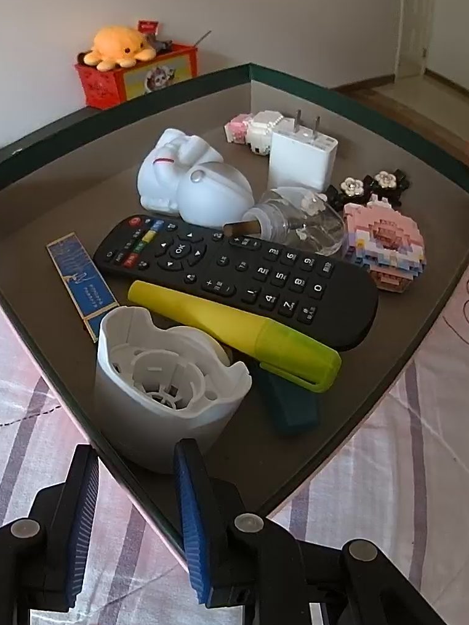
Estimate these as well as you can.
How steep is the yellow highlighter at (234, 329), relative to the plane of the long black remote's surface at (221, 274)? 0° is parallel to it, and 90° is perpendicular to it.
3 degrees
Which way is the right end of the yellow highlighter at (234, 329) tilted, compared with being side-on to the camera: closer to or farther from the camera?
closer
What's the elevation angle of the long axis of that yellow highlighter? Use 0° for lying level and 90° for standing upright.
13 degrees
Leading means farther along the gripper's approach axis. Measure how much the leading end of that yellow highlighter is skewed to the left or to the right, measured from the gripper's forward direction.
left by 44 degrees
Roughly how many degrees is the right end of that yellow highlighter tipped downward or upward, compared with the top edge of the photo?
down by 23 degrees
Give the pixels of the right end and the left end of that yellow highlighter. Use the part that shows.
(336, 375) and (130, 286)
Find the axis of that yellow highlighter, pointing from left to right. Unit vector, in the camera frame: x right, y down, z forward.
[0.83, 0.33, -0.45]
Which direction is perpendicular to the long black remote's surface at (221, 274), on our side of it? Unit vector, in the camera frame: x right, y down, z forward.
[-0.16, -0.56, -0.81]
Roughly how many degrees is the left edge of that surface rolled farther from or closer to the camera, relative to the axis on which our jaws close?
farther by 23 degrees
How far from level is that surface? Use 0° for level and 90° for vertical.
13 degrees
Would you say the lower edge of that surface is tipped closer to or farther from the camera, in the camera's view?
closer
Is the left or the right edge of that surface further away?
left
